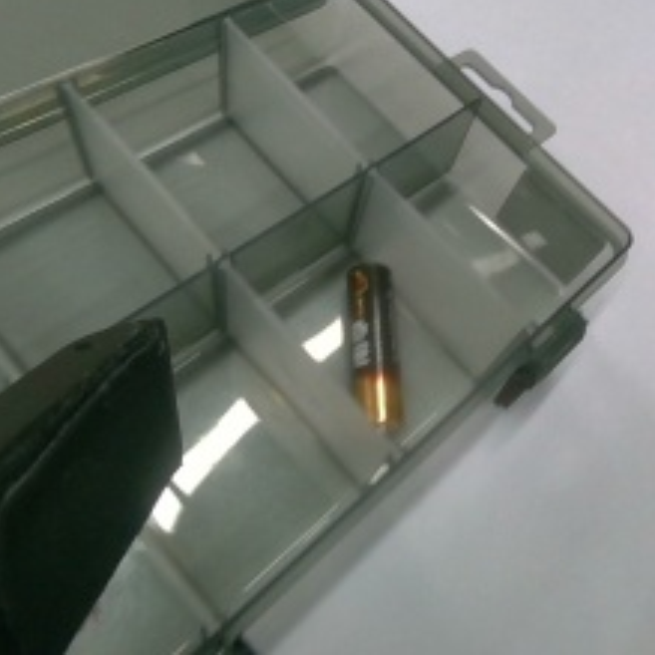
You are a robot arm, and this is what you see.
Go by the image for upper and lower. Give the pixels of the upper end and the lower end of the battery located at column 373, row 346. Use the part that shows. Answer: column 365, row 263 and column 382, row 430
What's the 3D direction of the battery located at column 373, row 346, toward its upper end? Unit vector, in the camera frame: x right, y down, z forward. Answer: [-0.08, -0.95, 0.30]
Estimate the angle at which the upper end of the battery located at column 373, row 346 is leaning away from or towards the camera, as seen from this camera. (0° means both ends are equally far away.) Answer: Away by 16 deg.
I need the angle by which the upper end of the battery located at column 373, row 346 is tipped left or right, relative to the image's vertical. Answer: Left by 6 deg.
